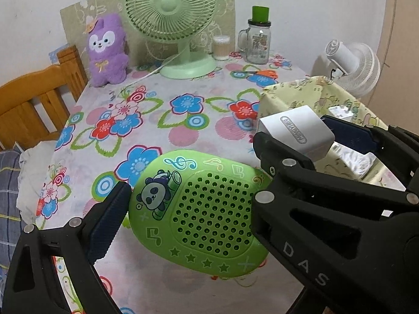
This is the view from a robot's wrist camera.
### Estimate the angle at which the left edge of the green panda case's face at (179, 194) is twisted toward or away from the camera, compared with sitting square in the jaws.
1° away from the camera

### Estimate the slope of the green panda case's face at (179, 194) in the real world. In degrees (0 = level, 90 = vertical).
13°

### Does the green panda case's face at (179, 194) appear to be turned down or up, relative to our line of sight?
up

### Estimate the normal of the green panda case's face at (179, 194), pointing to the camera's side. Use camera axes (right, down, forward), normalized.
[0.02, -0.44, -0.90]

